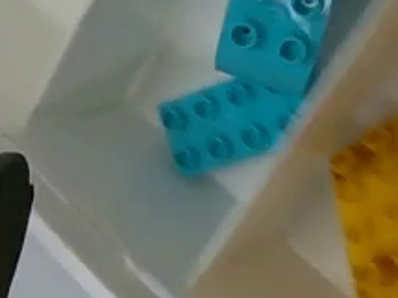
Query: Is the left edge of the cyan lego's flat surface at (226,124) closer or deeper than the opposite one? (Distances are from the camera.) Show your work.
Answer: Normal (right, down, forward): x=-0.56, y=0.21, z=-0.80
Result: deeper
